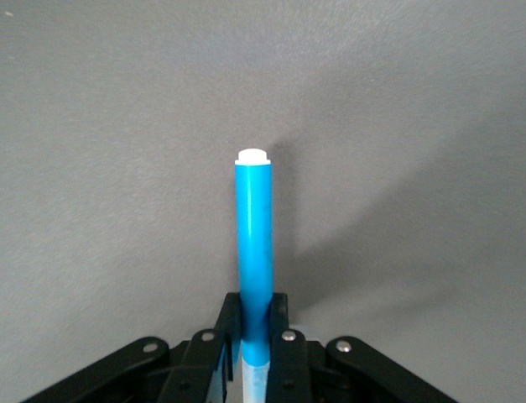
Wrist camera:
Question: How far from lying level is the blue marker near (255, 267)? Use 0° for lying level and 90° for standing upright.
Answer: 5 degrees

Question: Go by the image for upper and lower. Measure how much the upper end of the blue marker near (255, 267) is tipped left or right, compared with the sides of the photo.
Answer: 1 degree left

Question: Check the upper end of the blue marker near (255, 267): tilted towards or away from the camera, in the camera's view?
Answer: towards

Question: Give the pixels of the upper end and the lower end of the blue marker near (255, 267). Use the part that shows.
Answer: (253, 149) and (257, 402)

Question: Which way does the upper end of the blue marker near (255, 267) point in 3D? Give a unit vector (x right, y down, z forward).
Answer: x=-0.01, y=-0.97, z=-0.23

